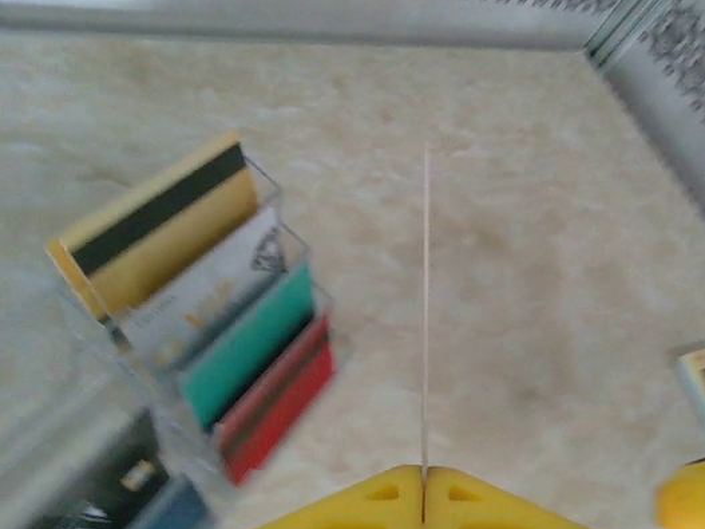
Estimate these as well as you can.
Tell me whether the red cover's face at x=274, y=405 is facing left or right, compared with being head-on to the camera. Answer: Right
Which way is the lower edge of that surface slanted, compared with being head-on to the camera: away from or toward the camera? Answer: Away
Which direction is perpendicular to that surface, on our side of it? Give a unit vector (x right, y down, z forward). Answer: [0.84, 0.30, -0.45]
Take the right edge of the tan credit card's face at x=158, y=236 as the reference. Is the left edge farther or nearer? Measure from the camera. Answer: Nearer
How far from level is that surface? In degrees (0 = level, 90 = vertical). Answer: 54 deg
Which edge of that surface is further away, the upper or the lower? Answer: Lower
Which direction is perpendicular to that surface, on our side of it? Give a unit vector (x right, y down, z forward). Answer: [0.82, 0.22, -0.52]
